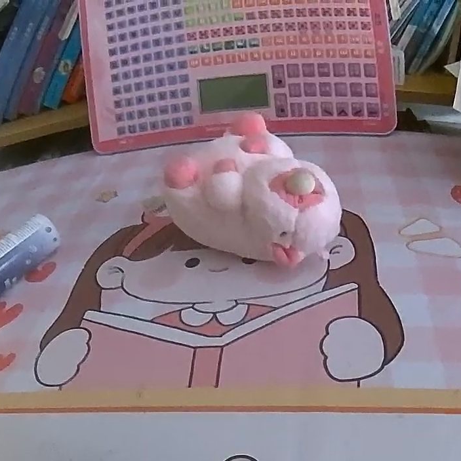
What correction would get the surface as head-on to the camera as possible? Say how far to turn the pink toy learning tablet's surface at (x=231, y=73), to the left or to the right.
Turn it 11° right
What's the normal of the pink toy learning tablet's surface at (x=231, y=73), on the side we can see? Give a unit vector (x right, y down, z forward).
(-0.20, 0.14, -0.97)
